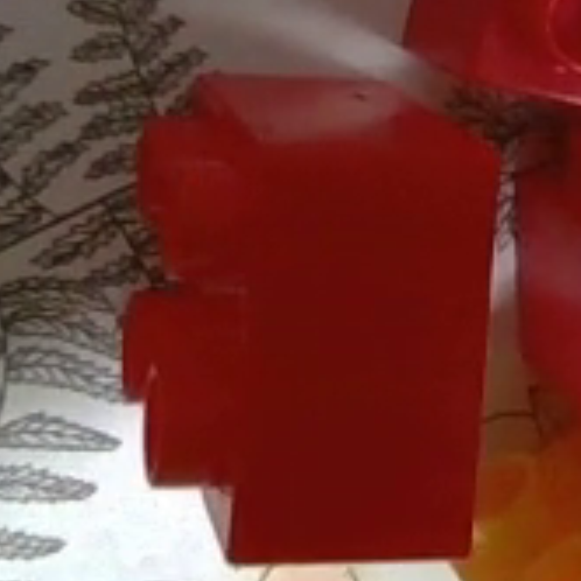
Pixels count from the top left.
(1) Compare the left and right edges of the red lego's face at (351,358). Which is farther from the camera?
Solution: right
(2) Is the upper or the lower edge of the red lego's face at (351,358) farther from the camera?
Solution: lower
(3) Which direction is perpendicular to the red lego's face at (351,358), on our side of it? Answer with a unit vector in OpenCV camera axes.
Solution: [0.19, 0.31, -0.93]
